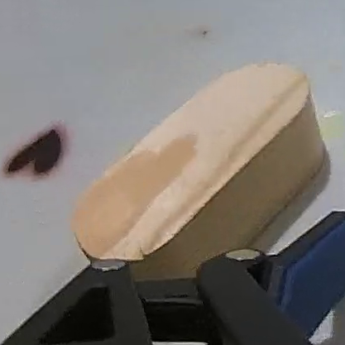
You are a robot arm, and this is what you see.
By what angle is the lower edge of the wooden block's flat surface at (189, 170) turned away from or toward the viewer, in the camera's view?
48° toward the viewer
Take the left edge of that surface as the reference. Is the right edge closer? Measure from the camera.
yes
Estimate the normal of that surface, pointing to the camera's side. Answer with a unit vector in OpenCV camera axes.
[-0.35, -0.70, -0.63]
